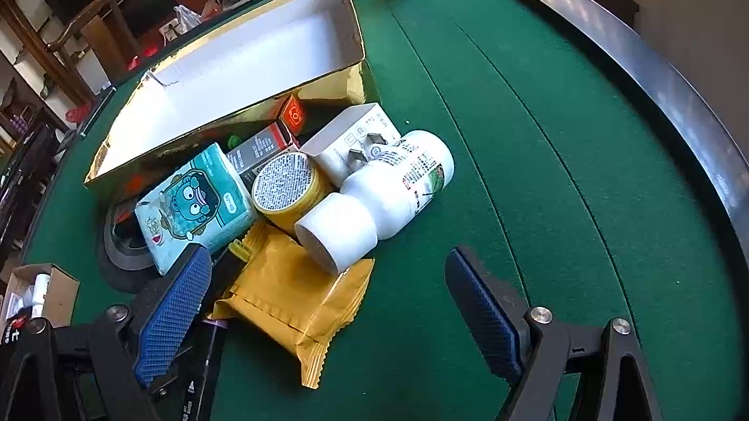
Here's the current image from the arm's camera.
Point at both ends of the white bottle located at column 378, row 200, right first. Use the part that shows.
column 441, row 140 and column 312, row 257
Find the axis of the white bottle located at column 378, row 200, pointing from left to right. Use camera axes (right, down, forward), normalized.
[0.68, -0.62, 0.39]
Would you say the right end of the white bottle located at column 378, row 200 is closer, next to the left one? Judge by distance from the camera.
No.
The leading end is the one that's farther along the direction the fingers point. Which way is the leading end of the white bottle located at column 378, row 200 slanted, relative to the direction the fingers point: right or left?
Right.
